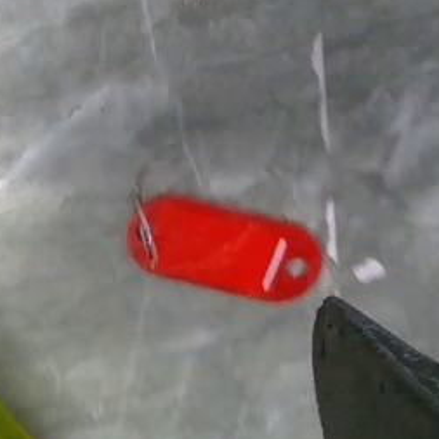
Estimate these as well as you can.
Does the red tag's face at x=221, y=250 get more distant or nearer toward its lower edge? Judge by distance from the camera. more distant
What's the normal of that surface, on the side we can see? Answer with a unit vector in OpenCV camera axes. x=0.08, y=0.42, z=-0.90
